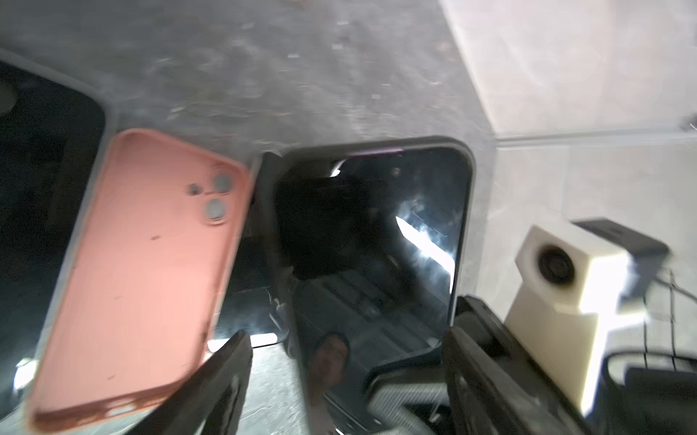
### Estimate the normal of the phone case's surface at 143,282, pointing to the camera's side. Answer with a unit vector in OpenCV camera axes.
x=0.73, y=0.13, z=-0.68

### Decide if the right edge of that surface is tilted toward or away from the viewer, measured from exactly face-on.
away

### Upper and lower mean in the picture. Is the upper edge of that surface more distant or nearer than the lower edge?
nearer

